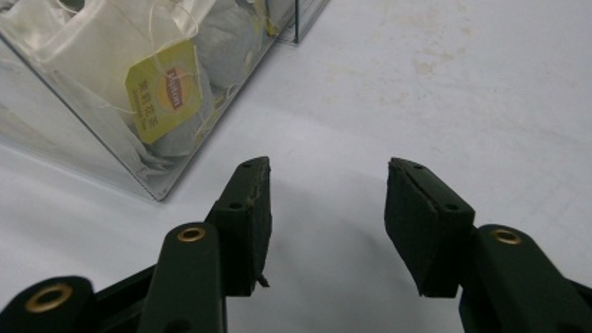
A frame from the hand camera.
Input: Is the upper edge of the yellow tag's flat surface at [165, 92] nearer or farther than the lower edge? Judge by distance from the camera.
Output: nearer
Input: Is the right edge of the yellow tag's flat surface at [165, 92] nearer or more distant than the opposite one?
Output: more distant
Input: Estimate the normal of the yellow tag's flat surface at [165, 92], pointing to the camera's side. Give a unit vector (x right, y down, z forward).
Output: x=0.88, y=0.33, z=-0.35
